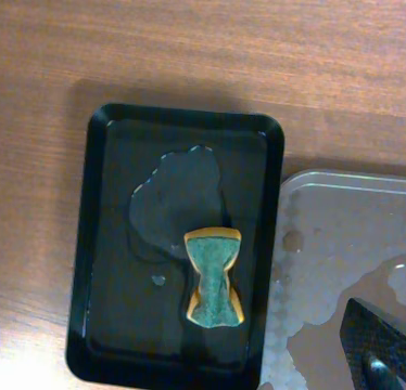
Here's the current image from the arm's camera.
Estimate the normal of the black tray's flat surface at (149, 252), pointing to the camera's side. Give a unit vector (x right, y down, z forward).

x=0.01, y=-0.02, z=-1.00

